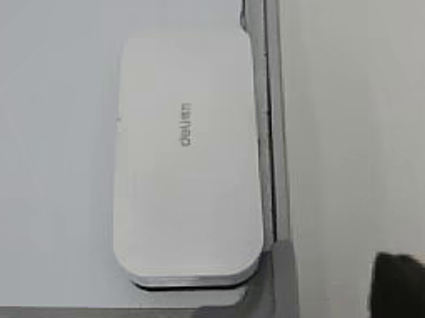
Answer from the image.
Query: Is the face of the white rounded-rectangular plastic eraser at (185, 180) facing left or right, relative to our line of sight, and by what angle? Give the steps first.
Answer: Normal (right, down, forward): (-0.03, -0.57, -0.82)
Result: 4° left
